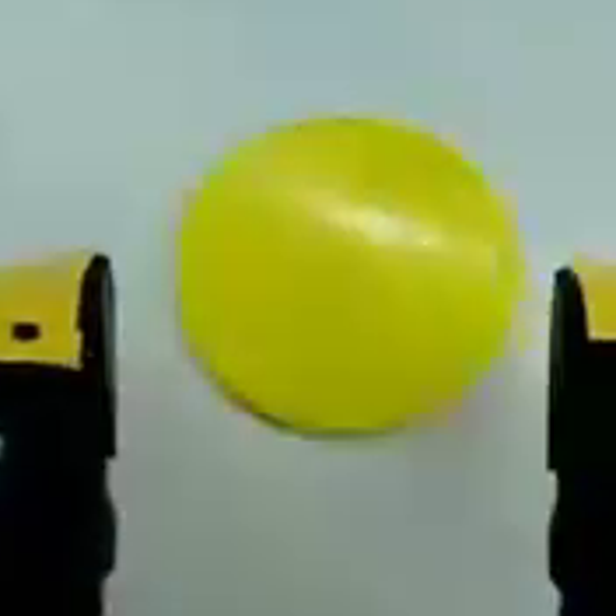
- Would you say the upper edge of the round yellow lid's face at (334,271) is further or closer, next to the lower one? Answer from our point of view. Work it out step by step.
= Normal (right, down, forward): x=-0.01, y=-0.20, z=-0.98
Result: further
